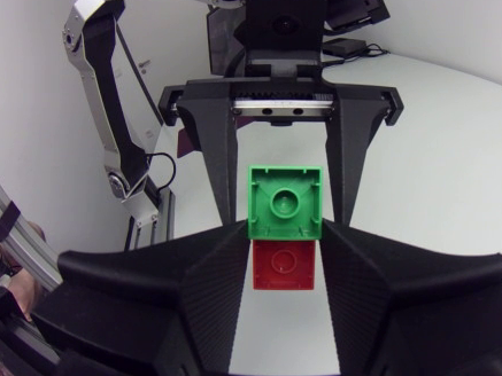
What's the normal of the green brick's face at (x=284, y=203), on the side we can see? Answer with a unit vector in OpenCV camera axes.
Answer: (-0.03, 0.00, -1.00)
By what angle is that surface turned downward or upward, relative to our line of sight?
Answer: 3 degrees down
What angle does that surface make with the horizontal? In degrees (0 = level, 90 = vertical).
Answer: 55 degrees
